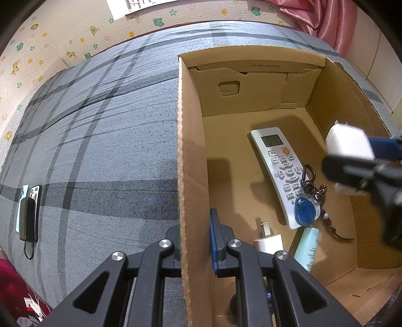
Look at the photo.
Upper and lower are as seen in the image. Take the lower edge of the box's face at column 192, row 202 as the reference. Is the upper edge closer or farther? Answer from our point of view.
Farther.

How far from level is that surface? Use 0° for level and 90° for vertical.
74°.

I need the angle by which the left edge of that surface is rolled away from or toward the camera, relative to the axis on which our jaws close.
66° toward.

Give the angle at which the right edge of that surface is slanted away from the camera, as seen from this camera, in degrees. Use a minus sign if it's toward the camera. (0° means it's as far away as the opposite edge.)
66

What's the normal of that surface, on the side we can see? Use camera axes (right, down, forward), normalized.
x=0.92, y=-0.23, z=-0.31

